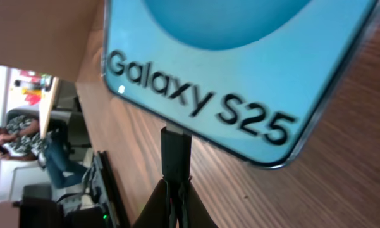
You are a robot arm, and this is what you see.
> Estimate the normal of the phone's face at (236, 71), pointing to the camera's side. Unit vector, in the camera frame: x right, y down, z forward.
[-0.46, 0.24, -0.86]
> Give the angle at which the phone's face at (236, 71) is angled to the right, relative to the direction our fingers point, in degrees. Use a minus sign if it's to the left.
-31
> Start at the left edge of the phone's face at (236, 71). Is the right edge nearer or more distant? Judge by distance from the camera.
Nearer.
